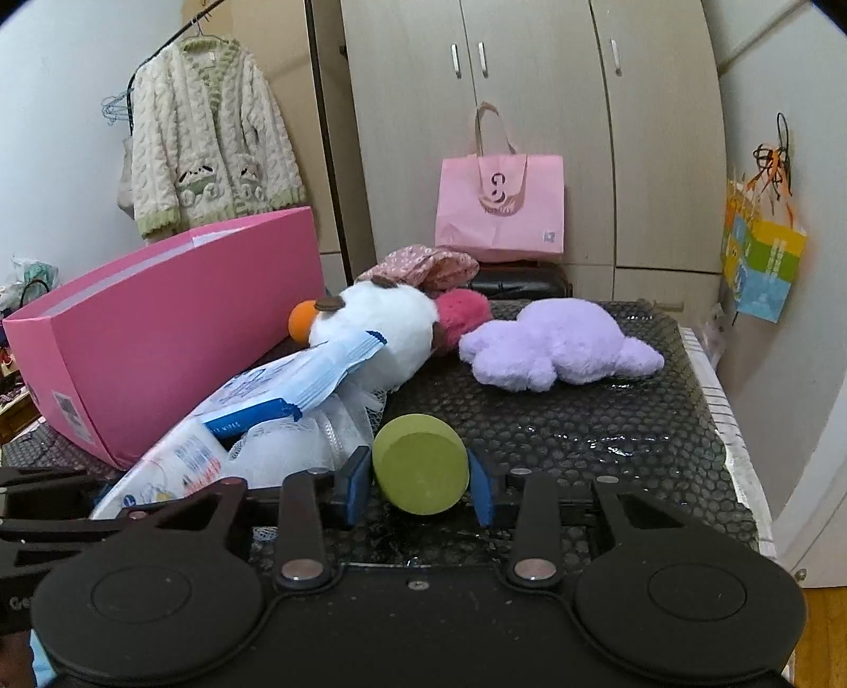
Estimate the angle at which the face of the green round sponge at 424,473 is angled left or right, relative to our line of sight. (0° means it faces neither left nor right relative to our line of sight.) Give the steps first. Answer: Normal (right, down, forward): (0.01, -0.01, -1.00)
Result: 1° right
